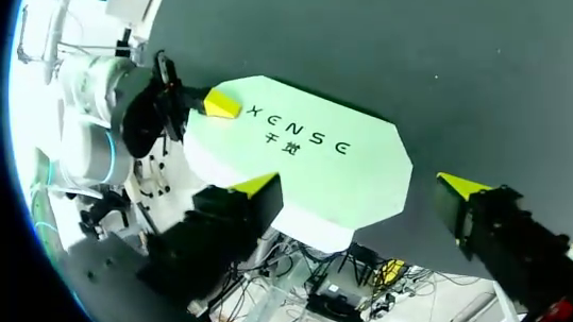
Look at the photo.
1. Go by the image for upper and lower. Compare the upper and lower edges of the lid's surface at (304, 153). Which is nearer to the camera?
the lower edge
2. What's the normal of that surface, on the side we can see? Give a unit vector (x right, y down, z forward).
[-0.02, -0.65, -0.76]
